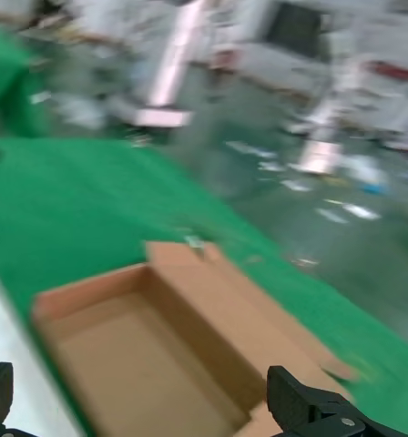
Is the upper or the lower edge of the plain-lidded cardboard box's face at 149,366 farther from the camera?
The upper edge.
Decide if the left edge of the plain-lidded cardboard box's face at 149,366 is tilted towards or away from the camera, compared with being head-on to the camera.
Towards the camera.
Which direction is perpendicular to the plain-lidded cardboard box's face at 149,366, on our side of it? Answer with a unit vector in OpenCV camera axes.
x=0.42, y=-0.79, z=-0.44
